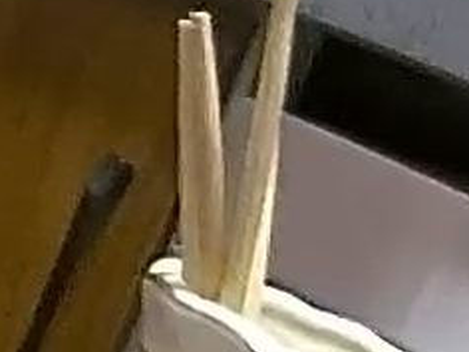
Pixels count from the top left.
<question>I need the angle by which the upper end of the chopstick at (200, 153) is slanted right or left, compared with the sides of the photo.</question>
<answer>Left by 2 deg.</answer>
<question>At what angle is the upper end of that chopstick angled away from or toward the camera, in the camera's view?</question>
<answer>Toward the camera by 13 deg.</answer>
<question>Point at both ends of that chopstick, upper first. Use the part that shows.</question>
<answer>(194, 12) and (203, 295)</answer>
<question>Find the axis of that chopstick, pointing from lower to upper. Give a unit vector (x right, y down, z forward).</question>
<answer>(-0.01, -0.97, -0.23)</answer>
